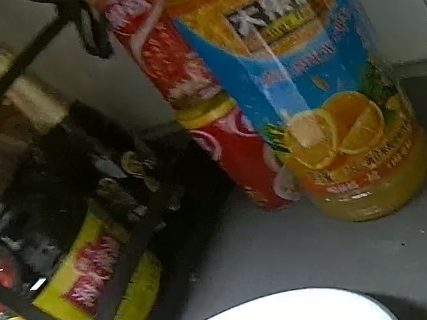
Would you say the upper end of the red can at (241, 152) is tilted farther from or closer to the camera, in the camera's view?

Closer to the camera

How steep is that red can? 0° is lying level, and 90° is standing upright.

88°

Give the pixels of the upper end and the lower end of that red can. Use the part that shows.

(194, 98) and (289, 207)

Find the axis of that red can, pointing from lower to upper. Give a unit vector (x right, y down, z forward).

(-0.61, -0.65, -0.44)

